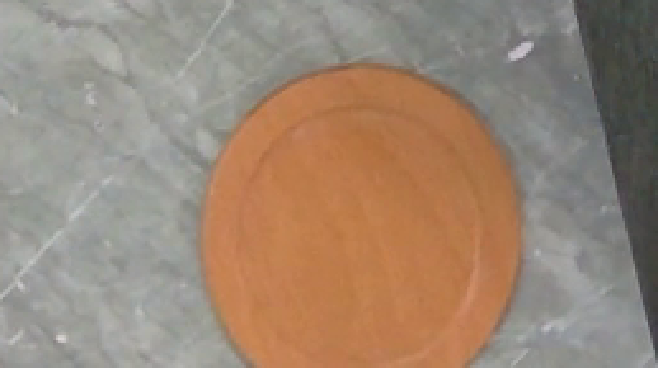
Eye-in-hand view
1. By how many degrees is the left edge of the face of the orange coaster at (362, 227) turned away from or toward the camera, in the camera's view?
Toward by 8 degrees.
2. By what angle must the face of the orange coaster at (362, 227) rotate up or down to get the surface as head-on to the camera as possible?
Turn it up by 11 degrees.
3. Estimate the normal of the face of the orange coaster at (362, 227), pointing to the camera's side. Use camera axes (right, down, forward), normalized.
[0.10, 0.16, -0.98]
